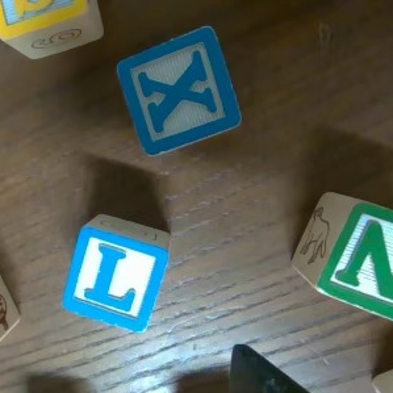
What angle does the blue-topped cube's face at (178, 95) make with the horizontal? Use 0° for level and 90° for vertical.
1 degree

